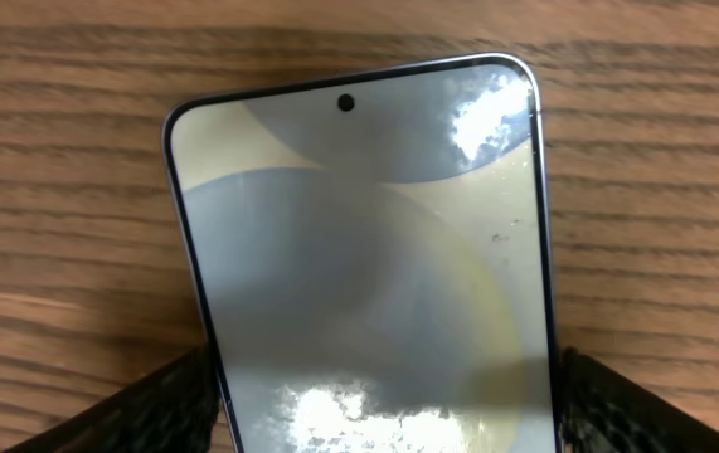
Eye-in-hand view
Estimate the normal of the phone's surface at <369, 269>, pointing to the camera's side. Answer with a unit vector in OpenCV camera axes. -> x=-0.06, y=0.15, z=-0.99
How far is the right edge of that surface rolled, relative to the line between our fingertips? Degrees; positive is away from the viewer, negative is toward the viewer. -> 1
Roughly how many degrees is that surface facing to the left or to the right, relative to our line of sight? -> 2° to the left.
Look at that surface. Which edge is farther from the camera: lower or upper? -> The lower edge.
